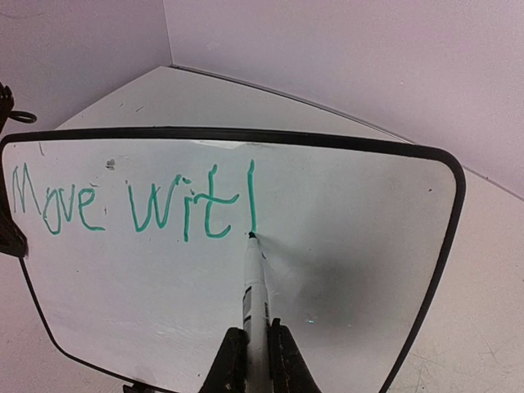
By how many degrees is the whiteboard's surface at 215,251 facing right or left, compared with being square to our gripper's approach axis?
8 deg left

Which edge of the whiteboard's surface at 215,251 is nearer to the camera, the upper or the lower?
upper

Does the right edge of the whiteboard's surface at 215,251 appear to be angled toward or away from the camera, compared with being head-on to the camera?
toward

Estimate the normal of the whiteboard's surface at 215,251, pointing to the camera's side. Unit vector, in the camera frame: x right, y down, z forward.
[-0.12, 0.28, -0.95]

